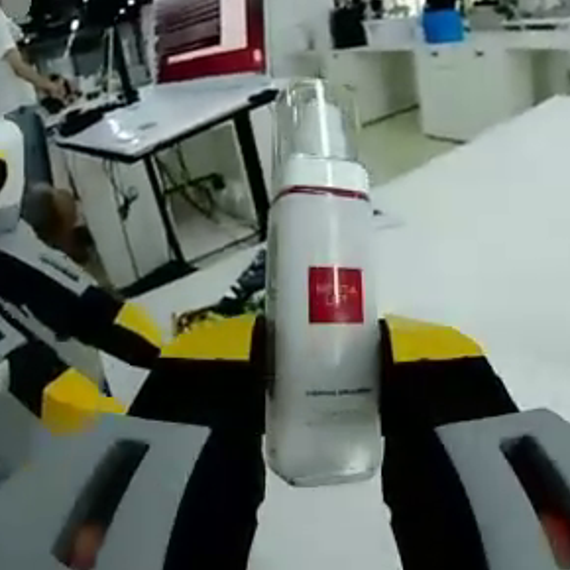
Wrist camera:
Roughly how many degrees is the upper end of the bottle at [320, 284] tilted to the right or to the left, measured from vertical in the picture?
left by 1 degree

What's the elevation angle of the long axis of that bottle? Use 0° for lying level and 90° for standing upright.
43 degrees

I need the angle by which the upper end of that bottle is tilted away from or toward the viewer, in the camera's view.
away by 14 degrees

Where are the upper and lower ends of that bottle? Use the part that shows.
[316, 81] and [325, 484]

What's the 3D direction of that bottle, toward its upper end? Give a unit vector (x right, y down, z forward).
x=0.01, y=-0.98, z=0.19

